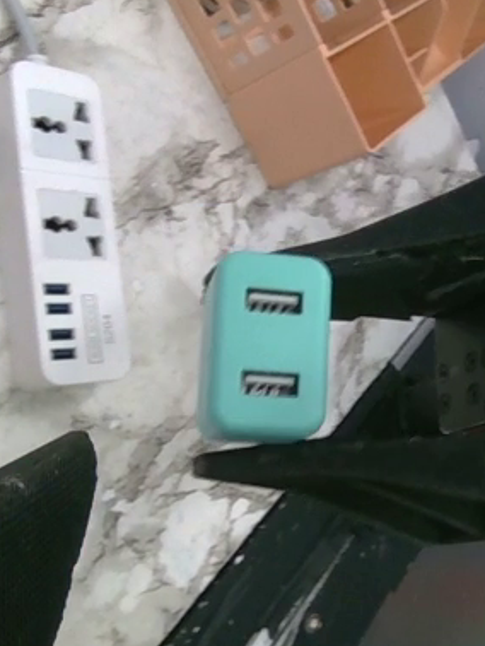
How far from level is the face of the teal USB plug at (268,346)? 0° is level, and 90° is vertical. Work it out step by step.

Normal (right, down, forward): x=0.17, y=-0.18, z=-0.97
Up: x=0.65, y=-0.15, z=-0.75
Result: 31°.

